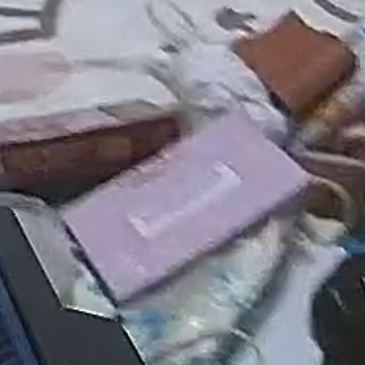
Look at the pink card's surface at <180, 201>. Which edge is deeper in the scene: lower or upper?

Upper

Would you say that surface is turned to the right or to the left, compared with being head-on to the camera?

Left

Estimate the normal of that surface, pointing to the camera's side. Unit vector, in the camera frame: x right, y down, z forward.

(-0.24, -0.71, -0.67)

